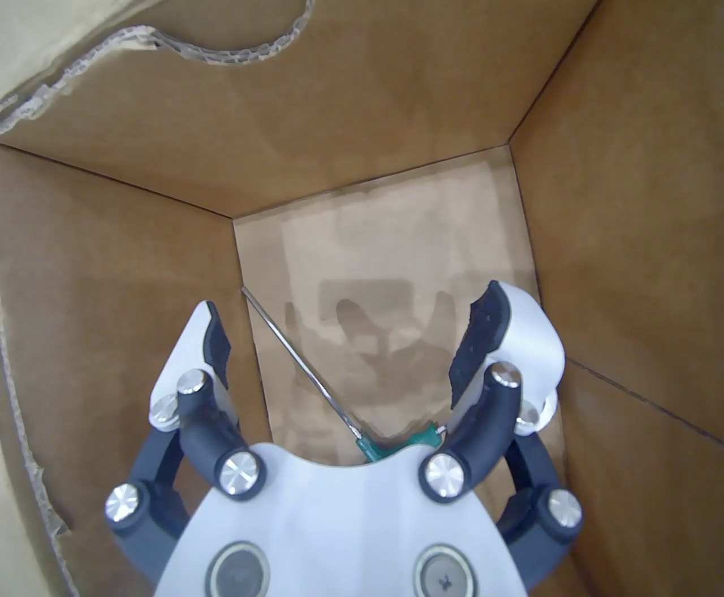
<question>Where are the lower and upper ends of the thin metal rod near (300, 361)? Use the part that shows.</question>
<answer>(361, 438) and (242, 287)</answer>
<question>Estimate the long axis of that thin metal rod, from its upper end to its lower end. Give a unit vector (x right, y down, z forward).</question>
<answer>x=0.64, y=0.77, z=-0.06</answer>
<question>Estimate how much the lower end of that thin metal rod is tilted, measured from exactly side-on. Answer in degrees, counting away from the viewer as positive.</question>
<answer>-1</answer>
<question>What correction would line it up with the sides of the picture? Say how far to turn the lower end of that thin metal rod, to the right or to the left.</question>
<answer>turn it left by 38 deg</answer>
